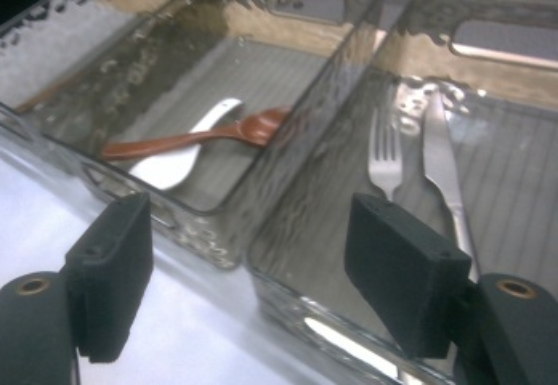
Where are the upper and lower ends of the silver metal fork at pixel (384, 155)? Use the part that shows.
(379, 109) and (390, 201)
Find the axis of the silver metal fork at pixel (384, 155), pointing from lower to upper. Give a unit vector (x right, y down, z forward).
[0.08, -0.82, 0.56]
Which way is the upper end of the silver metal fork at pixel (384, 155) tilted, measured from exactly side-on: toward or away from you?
Away
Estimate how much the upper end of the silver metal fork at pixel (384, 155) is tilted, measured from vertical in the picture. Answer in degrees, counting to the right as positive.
-7
